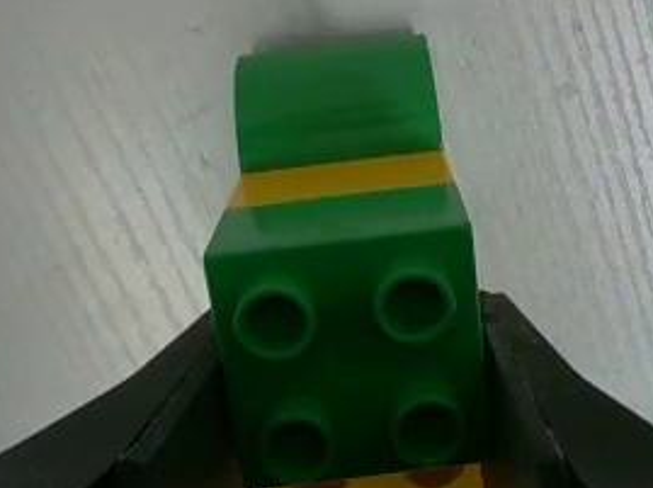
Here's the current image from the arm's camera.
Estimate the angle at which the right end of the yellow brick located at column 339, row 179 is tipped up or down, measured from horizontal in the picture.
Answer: 7 degrees up
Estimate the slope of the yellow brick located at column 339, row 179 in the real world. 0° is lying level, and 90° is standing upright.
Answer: 3 degrees
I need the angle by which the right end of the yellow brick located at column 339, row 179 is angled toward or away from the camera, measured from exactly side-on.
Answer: 1 degree toward the camera
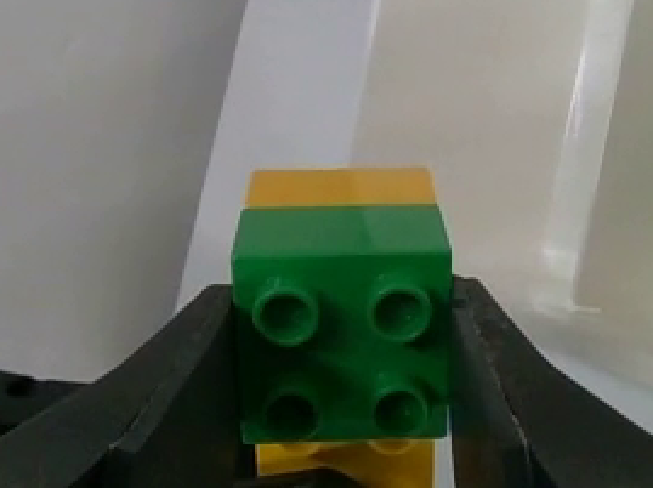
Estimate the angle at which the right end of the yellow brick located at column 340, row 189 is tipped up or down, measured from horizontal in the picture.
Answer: 0 degrees
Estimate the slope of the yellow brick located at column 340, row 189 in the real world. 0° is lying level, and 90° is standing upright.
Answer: 56 degrees
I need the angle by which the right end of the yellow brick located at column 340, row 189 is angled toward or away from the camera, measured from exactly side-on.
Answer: 5 degrees toward the camera
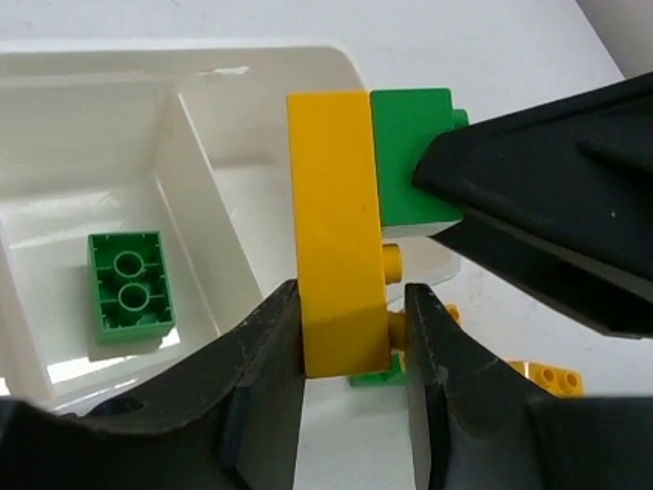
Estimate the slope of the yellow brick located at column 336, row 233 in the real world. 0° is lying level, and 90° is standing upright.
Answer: 17 degrees
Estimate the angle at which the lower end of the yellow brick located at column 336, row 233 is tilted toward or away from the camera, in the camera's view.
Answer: 11 degrees toward the camera
